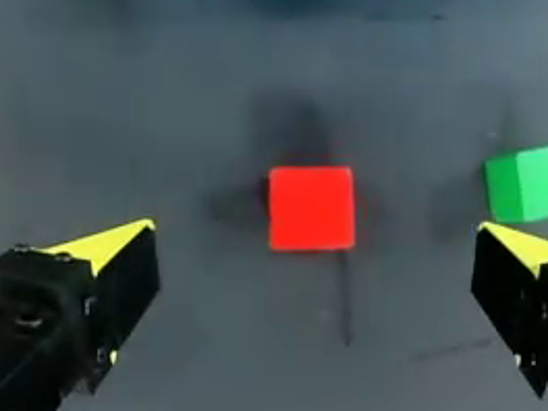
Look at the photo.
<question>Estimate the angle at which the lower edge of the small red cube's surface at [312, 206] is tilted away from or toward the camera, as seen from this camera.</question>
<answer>1 degree away</answer>
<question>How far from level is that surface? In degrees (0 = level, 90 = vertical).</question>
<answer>1 degree</answer>
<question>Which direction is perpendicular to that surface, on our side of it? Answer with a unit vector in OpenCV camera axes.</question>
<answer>x=-0.02, y=0.01, z=-1.00</answer>
